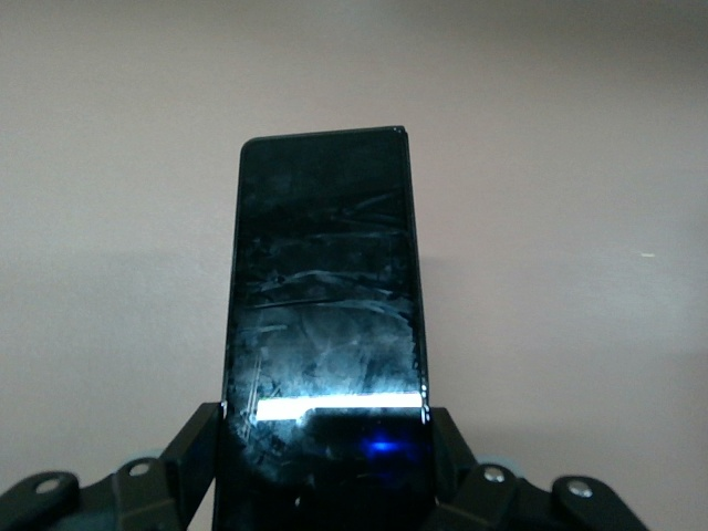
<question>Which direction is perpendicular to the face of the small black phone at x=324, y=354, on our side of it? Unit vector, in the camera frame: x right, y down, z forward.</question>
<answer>x=-0.09, y=-0.32, z=-0.94</answer>
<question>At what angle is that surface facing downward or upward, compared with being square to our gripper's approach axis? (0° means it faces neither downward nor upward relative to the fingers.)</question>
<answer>up by 25°</answer>
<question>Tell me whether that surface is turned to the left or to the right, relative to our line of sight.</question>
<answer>left</answer>
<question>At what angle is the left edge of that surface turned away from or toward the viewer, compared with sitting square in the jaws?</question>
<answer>away by 5°</answer>
